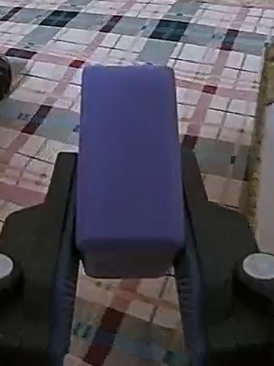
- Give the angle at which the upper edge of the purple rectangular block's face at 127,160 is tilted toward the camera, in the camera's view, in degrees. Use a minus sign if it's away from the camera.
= -23
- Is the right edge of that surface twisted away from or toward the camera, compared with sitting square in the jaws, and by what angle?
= away by 1 degree
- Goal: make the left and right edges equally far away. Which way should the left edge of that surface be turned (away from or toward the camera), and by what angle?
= turn it away from the camera by 1 degree
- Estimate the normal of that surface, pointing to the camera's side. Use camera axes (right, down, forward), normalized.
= (0.04, -0.35, -0.93)
